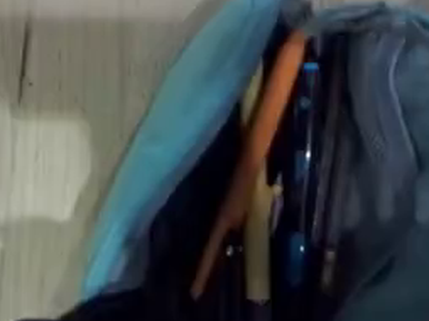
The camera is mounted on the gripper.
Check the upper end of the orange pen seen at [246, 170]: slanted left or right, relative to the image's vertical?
right

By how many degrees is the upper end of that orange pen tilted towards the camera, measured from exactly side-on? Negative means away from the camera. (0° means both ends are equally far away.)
-2

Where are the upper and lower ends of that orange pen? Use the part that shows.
[302, 31] and [194, 298]

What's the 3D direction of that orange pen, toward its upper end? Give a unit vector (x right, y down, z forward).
[0.37, -0.93, 0.03]

